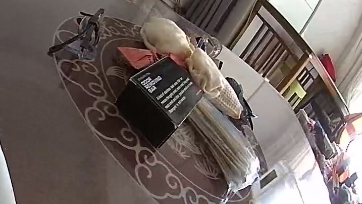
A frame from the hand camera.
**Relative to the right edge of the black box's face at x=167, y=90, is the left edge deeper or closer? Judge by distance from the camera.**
Closer.

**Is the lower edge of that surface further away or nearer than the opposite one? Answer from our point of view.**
Nearer.

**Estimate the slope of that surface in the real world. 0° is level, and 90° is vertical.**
1 deg.

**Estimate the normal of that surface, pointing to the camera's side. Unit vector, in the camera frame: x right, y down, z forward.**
[0.62, -0.66, -0.43]

